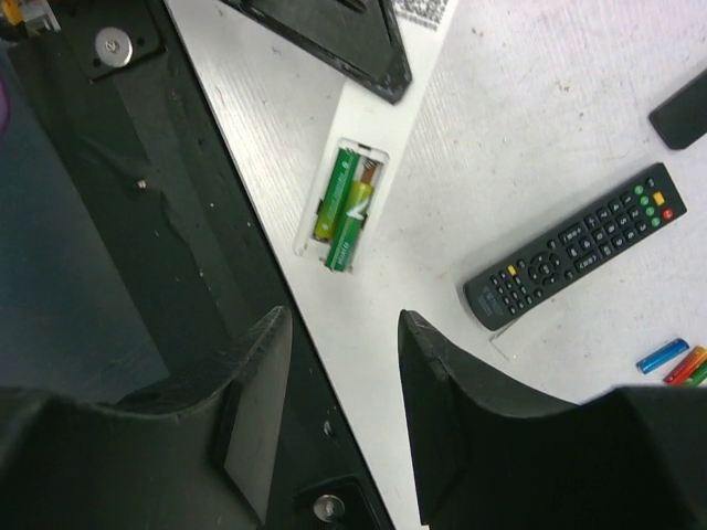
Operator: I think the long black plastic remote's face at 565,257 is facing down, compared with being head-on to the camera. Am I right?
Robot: Yes.
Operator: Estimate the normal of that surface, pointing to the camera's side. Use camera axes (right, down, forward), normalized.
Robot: [0.00, 0.15, -0.99]
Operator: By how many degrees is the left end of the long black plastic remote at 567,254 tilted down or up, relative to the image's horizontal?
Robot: Down by 32 degrees.
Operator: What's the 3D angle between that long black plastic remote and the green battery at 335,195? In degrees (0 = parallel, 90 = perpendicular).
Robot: 40 degrees.
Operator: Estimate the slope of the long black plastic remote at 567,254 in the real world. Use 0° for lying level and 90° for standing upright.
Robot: 4 degrees.
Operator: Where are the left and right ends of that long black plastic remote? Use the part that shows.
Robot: 473,311 and 680,184
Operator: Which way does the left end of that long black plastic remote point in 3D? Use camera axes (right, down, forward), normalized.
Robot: [-0.84, 0.53, 0.08]
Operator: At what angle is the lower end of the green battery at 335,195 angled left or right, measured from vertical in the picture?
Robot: Left by 18 degrees.
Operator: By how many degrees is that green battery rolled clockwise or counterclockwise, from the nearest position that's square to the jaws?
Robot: Clockwise by 21 degrees.
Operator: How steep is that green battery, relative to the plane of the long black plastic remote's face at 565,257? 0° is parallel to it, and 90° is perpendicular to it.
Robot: 11 degrees.
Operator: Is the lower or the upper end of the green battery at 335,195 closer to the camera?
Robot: The upper end.
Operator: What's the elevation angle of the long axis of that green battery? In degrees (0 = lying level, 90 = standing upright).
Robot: 7 degrees.
